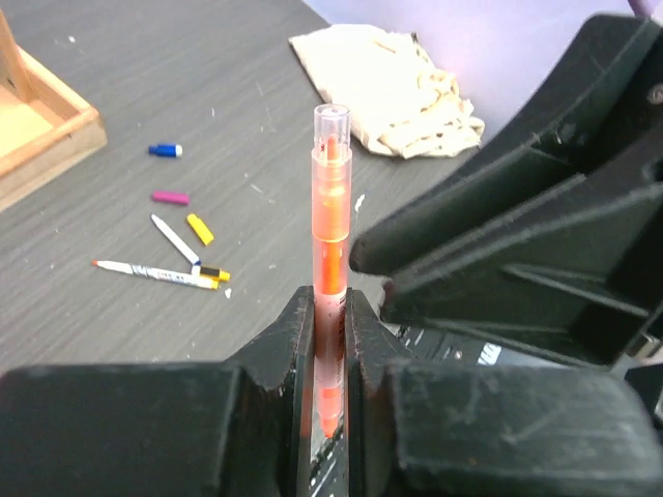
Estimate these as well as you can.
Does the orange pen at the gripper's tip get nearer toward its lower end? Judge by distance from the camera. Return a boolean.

false

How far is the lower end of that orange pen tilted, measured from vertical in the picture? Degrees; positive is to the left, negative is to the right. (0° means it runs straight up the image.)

1

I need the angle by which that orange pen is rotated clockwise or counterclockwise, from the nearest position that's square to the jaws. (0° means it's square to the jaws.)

0 deg

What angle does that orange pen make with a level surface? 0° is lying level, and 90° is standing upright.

54 deg

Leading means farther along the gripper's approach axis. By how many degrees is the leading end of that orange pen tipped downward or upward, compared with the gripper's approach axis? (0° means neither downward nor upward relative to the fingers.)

72 deg upward

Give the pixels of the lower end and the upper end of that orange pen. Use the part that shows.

(x=328, y=437) and (x=333, y=105)

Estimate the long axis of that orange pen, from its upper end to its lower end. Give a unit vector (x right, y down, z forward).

[-0.01, 0.85, 0.53]

